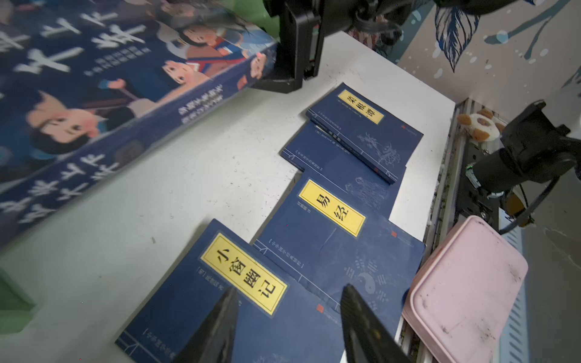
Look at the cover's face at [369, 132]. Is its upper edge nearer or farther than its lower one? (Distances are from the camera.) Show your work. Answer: Normal (right, down, forward): (0.19, -0.49, -0.85)
Result: farther
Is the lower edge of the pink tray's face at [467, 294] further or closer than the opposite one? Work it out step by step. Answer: Normal (right, down, forward): (0.18, -0.55, -0.82)
Result: closer
